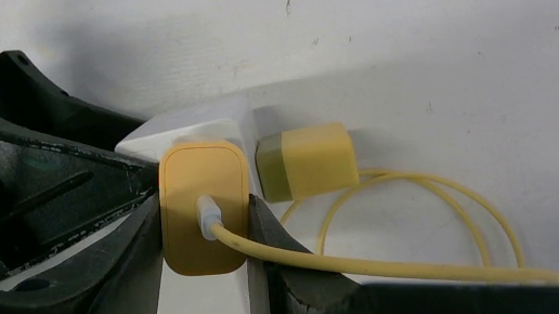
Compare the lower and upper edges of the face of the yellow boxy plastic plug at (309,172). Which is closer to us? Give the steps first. Normal (right, down, forward): [-0.01, 0.25, -0.97]
Result: the upper edge
